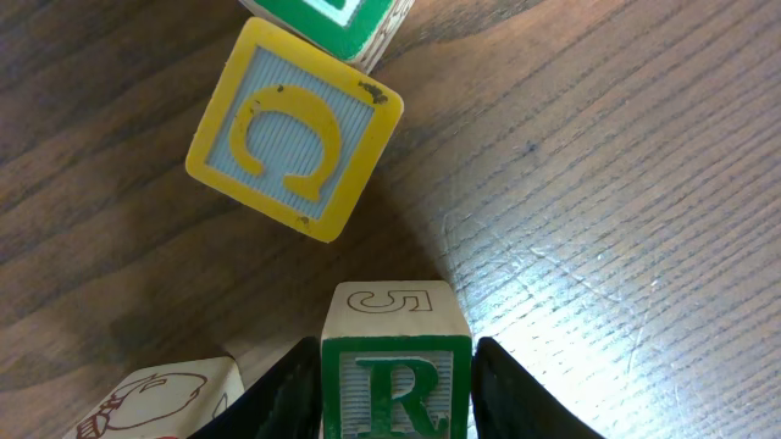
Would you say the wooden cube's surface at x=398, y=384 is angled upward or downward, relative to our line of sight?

Down

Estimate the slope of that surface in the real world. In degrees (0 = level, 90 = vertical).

4 degrees

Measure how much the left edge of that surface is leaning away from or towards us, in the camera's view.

Towards by 1 degree

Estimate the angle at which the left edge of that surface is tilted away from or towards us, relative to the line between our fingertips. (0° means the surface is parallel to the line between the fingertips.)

0 degrees

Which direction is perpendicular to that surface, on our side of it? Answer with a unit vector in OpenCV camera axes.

(0.00, 0.14, -0.99)

